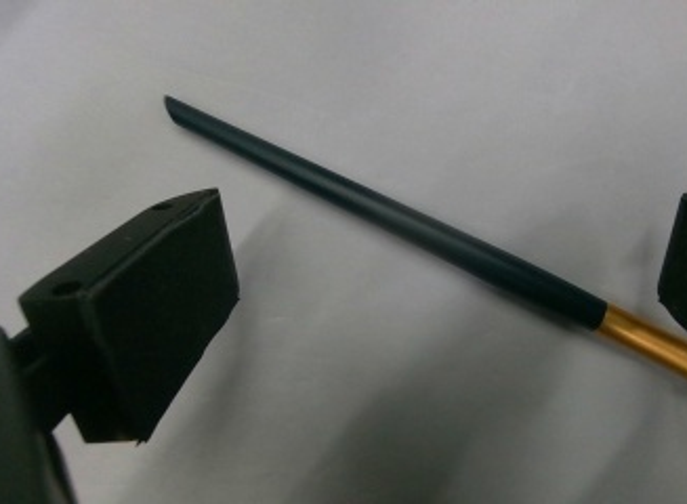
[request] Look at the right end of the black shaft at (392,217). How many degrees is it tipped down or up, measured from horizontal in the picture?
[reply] 26 degrees down
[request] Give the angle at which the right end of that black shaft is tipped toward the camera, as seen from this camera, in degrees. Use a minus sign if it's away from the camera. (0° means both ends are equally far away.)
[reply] 7
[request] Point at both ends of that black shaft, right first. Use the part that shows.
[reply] (602,318) and (163,105)
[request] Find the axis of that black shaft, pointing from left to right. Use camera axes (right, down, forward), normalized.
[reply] (0.89, 0.44, -0.16)
